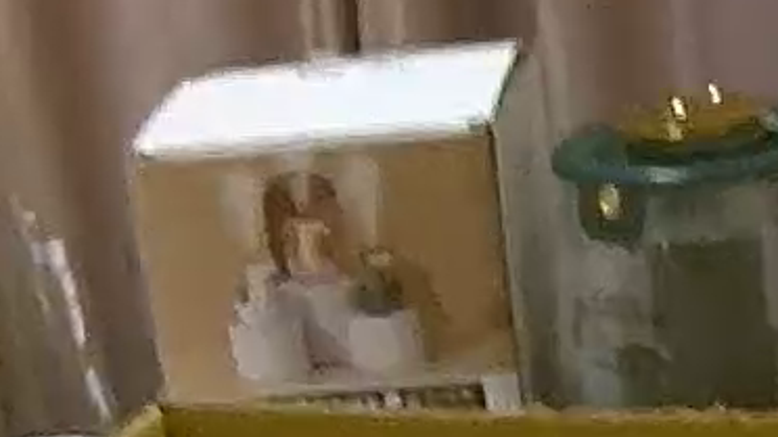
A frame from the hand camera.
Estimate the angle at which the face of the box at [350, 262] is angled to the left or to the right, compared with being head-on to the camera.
To the left by 14 degrees

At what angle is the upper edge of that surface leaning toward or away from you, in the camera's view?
Toward me by 19 degrees

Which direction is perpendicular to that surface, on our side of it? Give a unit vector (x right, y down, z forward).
x=-0.21, y=0.29, z=-0.93

